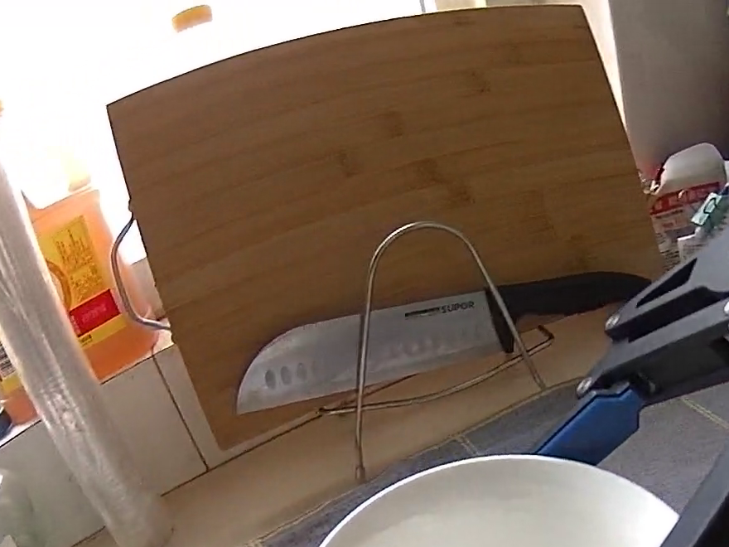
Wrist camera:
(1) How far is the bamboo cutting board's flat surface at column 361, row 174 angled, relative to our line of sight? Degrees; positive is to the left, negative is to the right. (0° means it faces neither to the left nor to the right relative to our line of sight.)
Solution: -11
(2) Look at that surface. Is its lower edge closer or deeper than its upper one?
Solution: closer
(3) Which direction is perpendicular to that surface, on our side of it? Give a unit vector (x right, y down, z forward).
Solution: [0.19, -0.12, -0.97]
